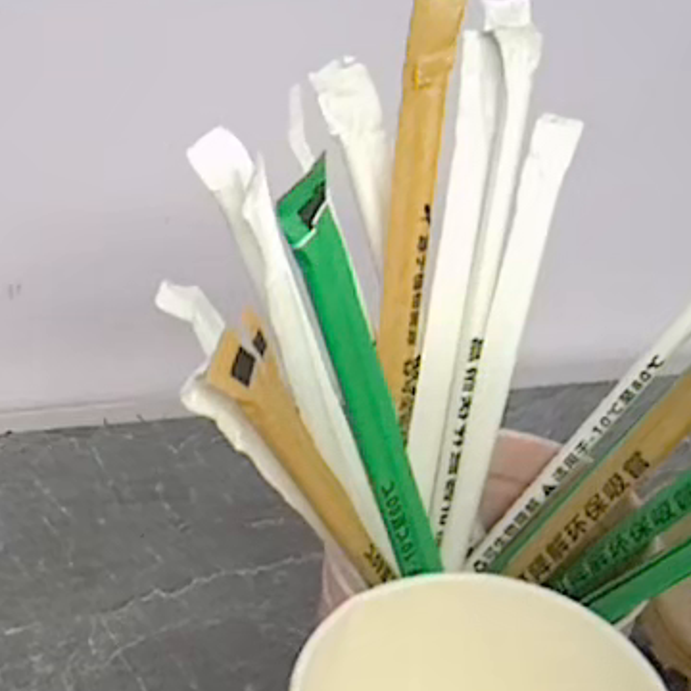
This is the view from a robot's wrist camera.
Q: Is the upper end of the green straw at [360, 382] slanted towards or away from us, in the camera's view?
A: towards us
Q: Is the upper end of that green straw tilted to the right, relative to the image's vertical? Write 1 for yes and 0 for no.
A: 0
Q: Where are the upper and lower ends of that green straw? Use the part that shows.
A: [293, 174] and [423, 576]
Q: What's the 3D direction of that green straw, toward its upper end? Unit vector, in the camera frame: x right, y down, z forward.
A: [-0.31, -0.78, -0.54]
